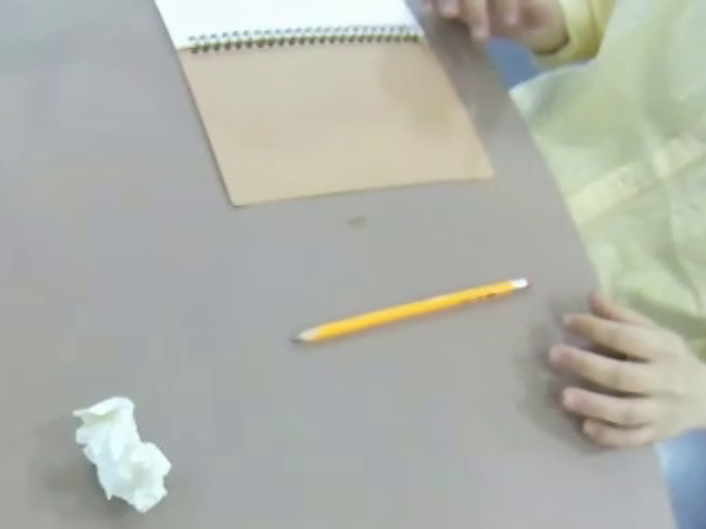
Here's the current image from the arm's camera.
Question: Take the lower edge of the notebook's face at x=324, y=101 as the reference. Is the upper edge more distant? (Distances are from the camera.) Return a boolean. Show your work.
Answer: Normal (right, down, forward): (0.34, -0.41, -0.85)
Result: true

